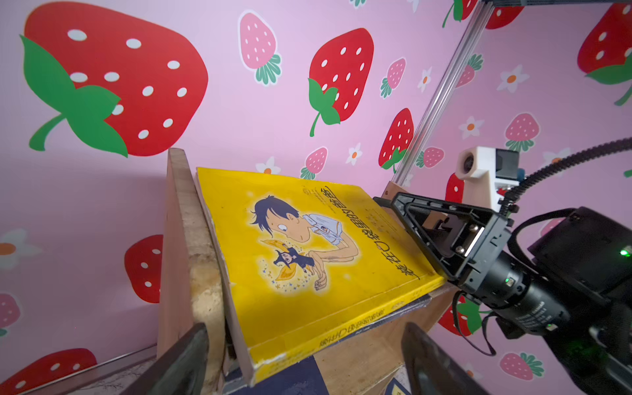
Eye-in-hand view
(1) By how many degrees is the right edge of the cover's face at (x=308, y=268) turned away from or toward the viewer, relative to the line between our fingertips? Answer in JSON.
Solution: {"direction": "away", "degrees": 22}
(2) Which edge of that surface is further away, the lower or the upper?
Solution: upper
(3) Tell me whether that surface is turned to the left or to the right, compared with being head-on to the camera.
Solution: right
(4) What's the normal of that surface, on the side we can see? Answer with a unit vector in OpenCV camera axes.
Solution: (0.40, -0.81, -0.43)
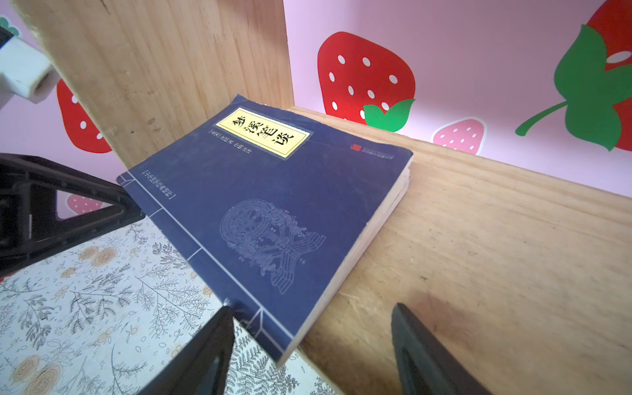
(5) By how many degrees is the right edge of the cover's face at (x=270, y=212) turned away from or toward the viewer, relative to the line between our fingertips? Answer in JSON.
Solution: {"direction": "toward", "degrees": 8}
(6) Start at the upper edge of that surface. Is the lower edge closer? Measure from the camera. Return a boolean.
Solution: true
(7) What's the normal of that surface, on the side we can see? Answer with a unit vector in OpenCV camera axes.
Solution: (-0.12, -0.66, -0.74)
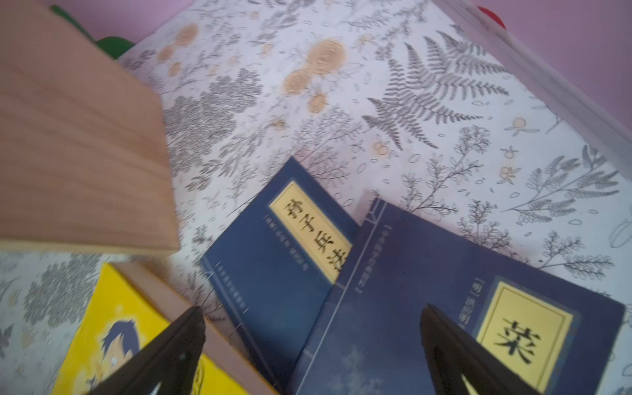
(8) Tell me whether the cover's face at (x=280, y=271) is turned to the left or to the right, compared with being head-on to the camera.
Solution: left
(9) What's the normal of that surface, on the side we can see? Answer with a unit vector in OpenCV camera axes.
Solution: (-0.23, -0.25, -0.94)
